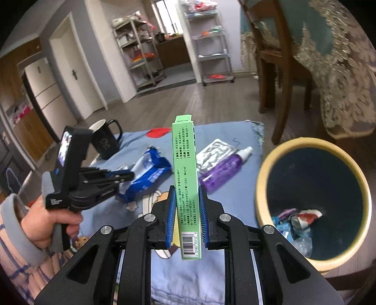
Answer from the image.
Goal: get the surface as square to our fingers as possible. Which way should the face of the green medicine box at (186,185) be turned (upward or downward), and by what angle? Turn it downward by 16 degrees.
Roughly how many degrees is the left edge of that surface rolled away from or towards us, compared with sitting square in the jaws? Away from us by 7 degrees.
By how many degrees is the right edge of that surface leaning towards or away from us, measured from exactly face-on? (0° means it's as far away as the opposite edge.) Towards us by 8 degrees.
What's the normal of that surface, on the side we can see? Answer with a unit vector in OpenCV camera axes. (-0.12, -0.04, -0.99)
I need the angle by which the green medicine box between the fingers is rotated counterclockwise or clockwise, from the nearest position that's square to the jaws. Counterclockwise by 5 degrees.
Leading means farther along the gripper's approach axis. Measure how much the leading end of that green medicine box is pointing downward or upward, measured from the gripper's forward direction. Upward by 73 degrees.
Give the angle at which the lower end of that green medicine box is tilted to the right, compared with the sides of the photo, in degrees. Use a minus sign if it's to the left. 4
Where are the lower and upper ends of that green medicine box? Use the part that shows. (192,259) and (181,114)
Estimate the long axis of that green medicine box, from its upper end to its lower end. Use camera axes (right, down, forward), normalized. (0.07, 1.00, -0.05)
